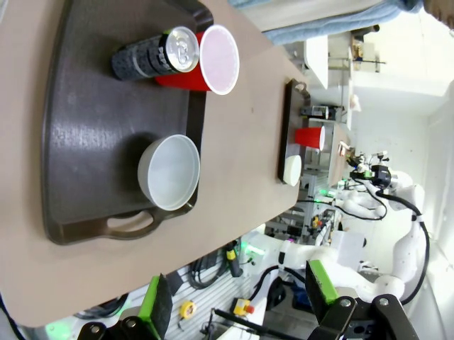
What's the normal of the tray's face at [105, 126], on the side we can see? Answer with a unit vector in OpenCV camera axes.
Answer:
(0.86, 0.14, -0.50)
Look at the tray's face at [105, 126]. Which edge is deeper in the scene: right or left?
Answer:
right
